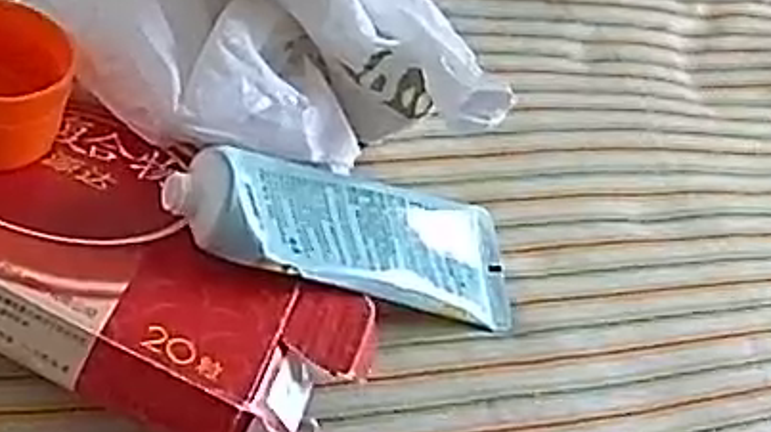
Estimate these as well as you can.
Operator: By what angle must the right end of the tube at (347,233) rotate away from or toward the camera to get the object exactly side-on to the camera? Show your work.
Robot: Ends: right (524,283); left (169,183)
Axis, left to right (right, down, forward): (0.73, 0.22, 0.64)
Result: Turn it toward the camera by 40°
